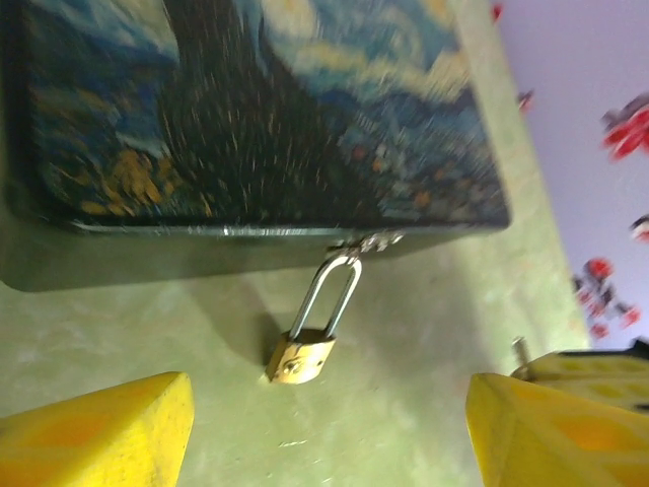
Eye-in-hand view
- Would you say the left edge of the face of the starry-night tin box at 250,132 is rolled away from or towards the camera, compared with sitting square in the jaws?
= towards
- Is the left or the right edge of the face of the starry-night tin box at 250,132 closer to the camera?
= left
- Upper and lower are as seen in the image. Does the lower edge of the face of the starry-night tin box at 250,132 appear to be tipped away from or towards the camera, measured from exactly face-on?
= towards
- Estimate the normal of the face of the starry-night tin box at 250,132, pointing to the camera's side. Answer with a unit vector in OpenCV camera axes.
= [0.66, -0.25, -0.71]
